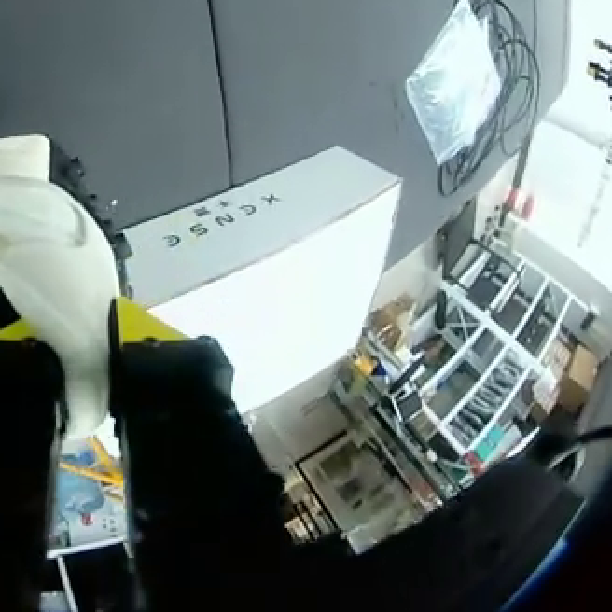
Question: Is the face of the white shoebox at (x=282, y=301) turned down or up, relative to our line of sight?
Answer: Down

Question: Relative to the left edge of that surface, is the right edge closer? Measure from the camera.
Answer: No

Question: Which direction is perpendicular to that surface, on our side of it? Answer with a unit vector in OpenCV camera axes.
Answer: (0.61, 0.64, -0.47)

